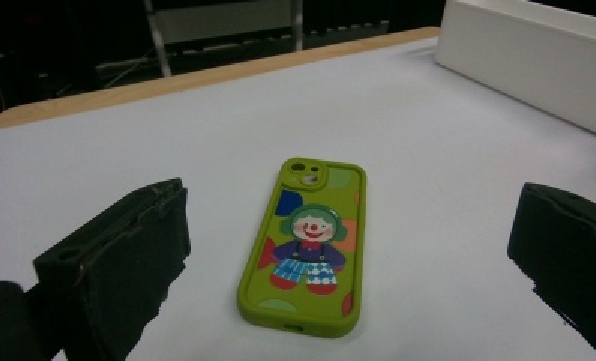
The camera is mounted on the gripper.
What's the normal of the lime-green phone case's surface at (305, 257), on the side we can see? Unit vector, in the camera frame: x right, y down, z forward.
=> x=0.01, y=-0.75, z=-0.66
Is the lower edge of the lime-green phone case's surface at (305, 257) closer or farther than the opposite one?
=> Closer.
